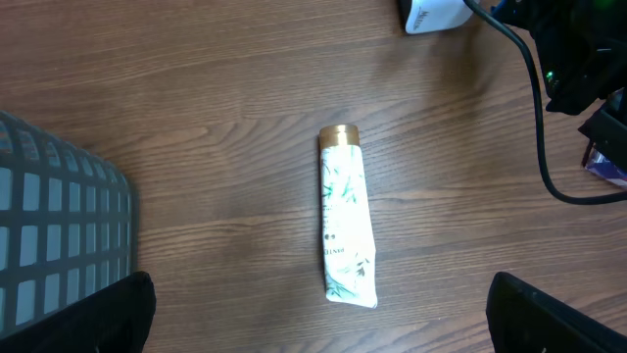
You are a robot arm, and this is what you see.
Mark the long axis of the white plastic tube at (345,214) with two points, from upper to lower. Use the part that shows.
(337,125) and (354,308)

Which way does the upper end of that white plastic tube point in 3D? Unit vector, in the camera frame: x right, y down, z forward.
x=-0.07, y=-0.99, z=0.15

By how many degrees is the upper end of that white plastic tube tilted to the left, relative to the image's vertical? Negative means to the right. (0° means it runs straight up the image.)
5

